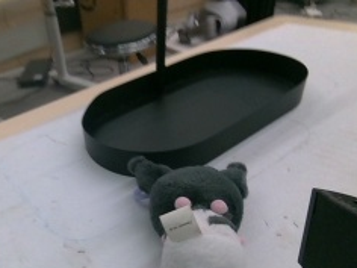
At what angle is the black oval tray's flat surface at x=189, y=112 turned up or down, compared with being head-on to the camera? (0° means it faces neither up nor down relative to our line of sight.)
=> Up by 61°
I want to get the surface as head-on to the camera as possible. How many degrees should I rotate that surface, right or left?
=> Turn it left by 5°
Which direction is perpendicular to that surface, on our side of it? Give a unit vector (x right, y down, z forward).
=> x=0.03, y=-0.84, z=-0.54
